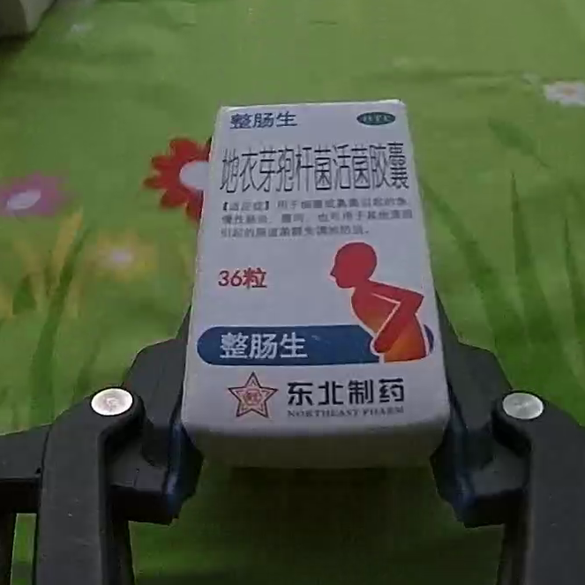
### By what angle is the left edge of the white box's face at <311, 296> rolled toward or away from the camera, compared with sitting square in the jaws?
3° away

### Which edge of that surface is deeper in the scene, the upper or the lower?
upper

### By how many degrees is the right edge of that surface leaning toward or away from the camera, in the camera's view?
3° toward

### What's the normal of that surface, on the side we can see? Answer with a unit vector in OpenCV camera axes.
x=-0.07, y=-0.39, z=-0.92

